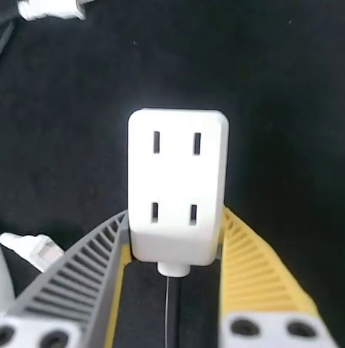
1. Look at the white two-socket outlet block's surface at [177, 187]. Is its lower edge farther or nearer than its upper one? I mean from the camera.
farther
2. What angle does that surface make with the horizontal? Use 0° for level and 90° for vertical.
21 deg
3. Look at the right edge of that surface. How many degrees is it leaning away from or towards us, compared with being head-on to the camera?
towards by 7 deg
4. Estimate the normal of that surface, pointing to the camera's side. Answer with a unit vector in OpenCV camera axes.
x=-0.13, y=0.16, z=-0.98
